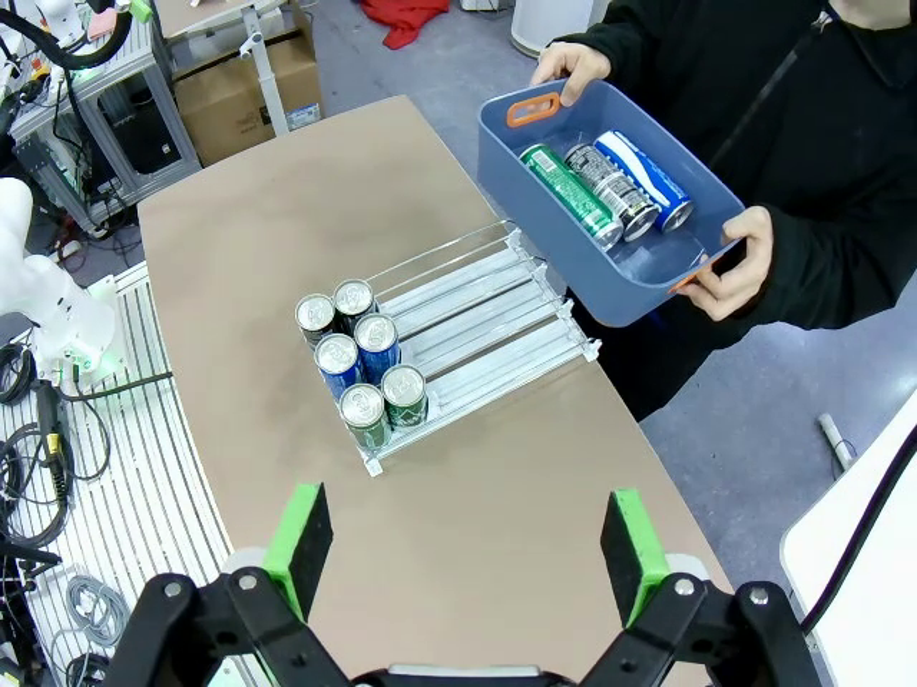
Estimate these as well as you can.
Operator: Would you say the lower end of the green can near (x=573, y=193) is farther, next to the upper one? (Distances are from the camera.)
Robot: No.
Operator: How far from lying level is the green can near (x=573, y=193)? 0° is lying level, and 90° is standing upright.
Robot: 0°.
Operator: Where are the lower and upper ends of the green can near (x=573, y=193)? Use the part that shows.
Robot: (x=617, y=241) and (x=528, y=147)
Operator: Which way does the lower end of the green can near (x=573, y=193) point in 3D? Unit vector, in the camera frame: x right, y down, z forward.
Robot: x=0.55, y=0.77, z=-0.32
